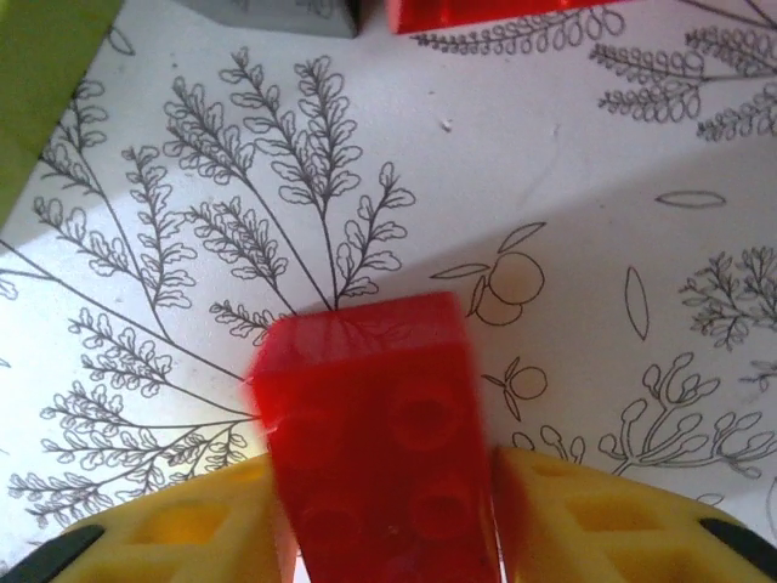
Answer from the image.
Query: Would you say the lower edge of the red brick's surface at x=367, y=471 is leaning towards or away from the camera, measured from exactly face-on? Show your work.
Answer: Normal (right, down, forward): [-0.01, 0.34, -0.94]
Result: Away from the camera
